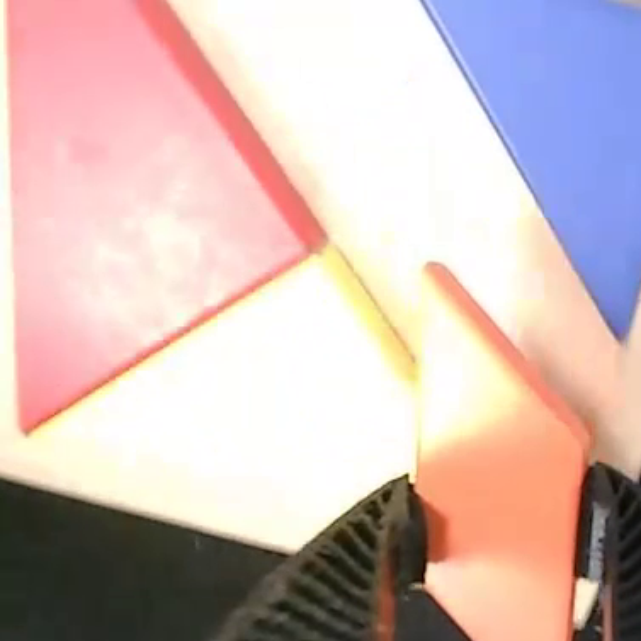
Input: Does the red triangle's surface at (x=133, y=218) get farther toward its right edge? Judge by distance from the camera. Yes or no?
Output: no
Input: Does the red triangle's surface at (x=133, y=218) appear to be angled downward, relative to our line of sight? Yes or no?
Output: yes
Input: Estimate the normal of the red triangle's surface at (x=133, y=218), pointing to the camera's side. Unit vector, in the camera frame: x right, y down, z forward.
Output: x=-0.34, y=0.31, z=-0.89
